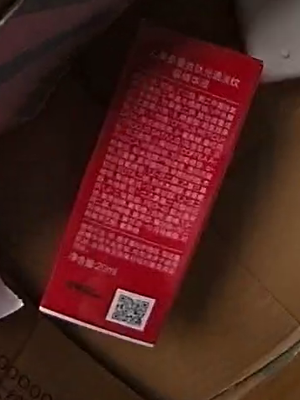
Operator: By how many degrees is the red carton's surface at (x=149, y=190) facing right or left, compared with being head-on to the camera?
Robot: left by 2 degrees
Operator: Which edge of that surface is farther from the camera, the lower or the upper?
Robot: lower
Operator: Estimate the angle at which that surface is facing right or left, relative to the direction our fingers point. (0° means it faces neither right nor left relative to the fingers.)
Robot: left by 1 degree
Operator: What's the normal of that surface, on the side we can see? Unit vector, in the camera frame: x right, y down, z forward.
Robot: [-0.04, 0.19, -0.98]
